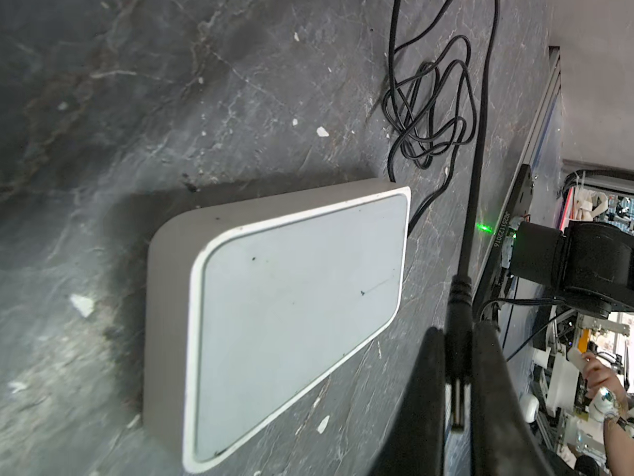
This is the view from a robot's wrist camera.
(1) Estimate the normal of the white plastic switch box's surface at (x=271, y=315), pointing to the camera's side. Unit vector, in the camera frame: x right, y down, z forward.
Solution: x=0.68, y=0.27, z=-0.68
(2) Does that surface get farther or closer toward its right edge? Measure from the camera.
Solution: Farther
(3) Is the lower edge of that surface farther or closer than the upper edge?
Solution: Farther
